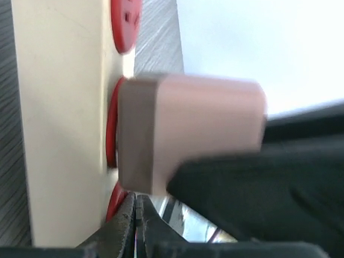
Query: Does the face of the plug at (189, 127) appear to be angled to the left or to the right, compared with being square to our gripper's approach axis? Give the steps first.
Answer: Normal (right, down, forward): x=-0.17, y=0.25, z=-0.95
Fingers: x=-0.08, y=-0.69, z=0.72
Result: Left.
